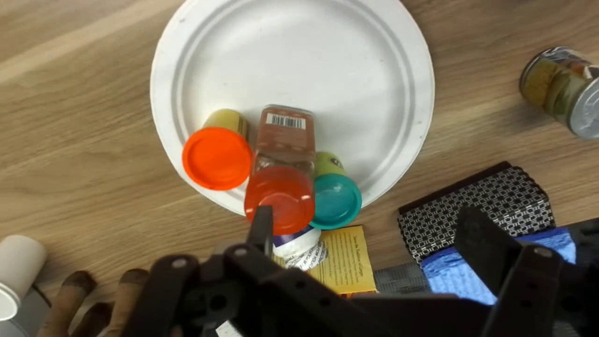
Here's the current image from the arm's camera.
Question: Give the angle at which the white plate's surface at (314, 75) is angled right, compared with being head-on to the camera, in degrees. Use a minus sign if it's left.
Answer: 2

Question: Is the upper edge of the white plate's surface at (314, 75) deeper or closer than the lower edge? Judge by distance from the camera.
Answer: Closer.

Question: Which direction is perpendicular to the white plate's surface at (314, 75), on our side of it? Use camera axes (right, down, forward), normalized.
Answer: [0.00, 0.57, -0.82]

